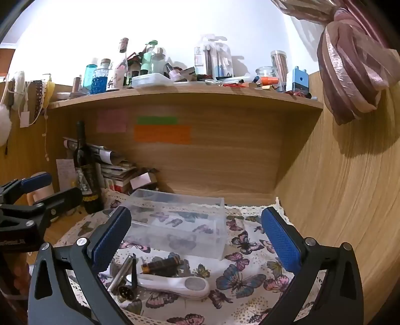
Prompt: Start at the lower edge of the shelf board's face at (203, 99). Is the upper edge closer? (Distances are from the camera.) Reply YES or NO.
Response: YES

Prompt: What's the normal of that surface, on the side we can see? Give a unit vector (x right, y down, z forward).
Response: (-0.04, 0.97, 0.24)

